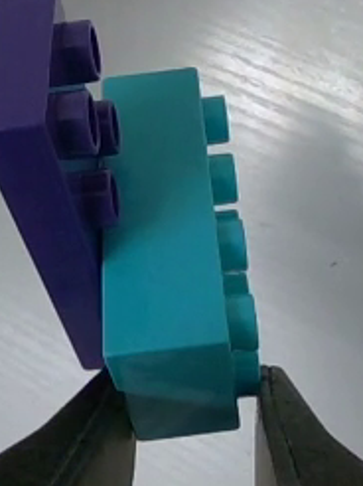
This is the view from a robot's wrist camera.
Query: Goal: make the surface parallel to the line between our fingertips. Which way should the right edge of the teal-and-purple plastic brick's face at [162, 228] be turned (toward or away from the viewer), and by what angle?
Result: turn it 1 deg away from the viewer
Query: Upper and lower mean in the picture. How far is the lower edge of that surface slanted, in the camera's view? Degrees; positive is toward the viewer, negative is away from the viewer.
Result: 40
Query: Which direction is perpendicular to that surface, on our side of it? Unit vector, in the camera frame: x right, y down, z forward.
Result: x=-0.07, y=-0.62, z=-0.78
